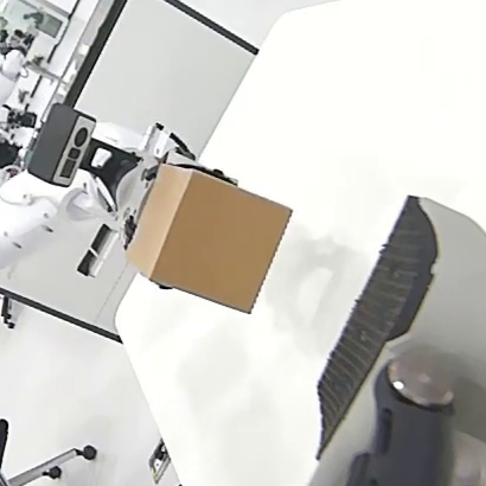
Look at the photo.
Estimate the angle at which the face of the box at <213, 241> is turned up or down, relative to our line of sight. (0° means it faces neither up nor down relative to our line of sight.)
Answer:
14° down
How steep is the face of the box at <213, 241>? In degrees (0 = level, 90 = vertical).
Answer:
88°
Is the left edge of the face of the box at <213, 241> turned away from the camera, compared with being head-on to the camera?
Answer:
No
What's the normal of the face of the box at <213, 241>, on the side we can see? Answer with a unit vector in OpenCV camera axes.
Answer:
(0.42, 0.23, -0.88)
